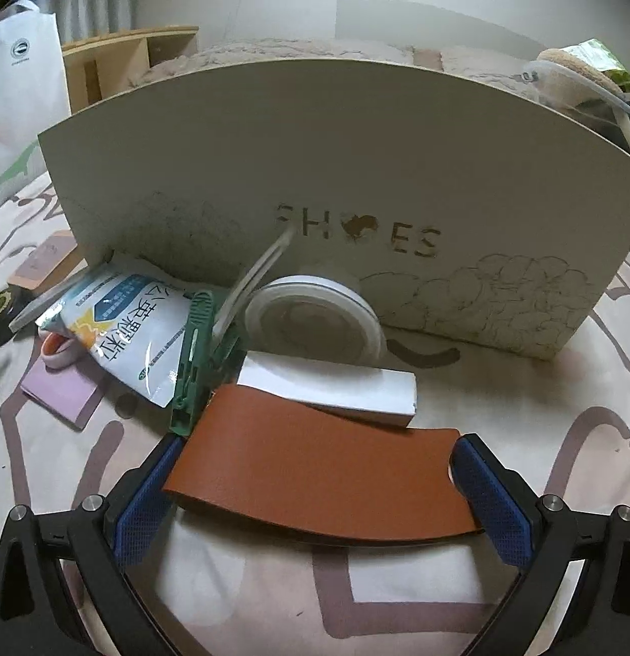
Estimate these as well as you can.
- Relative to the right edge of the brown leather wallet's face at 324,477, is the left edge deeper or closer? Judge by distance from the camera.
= closer
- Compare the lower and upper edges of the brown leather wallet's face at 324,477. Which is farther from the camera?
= upper
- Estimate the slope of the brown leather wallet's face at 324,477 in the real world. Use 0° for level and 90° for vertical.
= 14 degrees
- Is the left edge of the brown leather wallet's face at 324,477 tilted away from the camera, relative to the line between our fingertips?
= no
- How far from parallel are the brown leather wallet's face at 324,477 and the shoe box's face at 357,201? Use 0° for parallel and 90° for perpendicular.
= 83 degrees
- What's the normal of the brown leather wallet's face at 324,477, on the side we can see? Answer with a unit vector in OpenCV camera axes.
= (0.26, -0.70, -0.67)
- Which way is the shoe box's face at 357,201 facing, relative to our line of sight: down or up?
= down
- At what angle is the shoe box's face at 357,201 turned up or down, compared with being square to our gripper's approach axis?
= down by 36 degrees
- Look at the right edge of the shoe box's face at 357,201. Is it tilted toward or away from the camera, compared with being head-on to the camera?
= toward
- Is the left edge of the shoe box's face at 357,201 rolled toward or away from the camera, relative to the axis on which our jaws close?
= away
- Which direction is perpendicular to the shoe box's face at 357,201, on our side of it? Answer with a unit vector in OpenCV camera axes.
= (-0.24, 0.72, -0.65)
